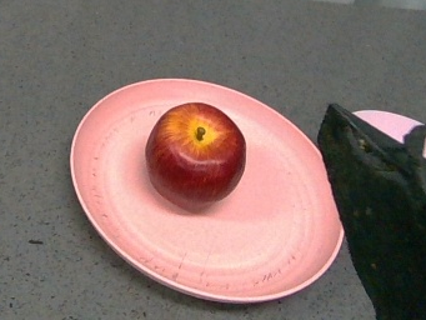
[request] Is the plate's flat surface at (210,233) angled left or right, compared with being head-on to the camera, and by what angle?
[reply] right by 18°
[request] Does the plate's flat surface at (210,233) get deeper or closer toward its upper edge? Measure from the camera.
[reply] deeper
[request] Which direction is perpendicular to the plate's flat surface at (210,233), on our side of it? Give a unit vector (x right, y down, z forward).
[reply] x=0.26, y=-0.63, z=-0.73
